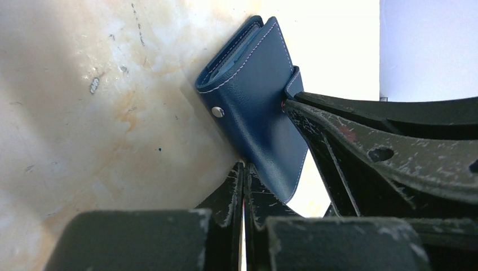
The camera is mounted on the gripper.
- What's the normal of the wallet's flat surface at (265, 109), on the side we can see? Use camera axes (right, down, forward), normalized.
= x=0.76, y=0.06, z=-0.64
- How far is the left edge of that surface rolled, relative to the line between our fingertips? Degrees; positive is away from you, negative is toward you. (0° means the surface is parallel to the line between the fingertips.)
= -51
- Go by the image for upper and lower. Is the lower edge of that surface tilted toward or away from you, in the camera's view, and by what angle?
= 0 degrees.
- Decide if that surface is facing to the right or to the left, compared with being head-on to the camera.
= Right.
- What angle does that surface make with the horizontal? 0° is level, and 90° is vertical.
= 2 degrees.
